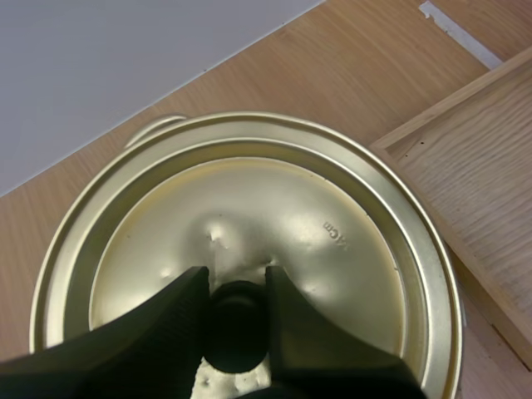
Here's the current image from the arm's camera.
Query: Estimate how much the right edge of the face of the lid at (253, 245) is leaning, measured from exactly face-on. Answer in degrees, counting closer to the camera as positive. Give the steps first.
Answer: Normal (right, down, forward): [-0.07, -0.14, -0.99]
Result: 6
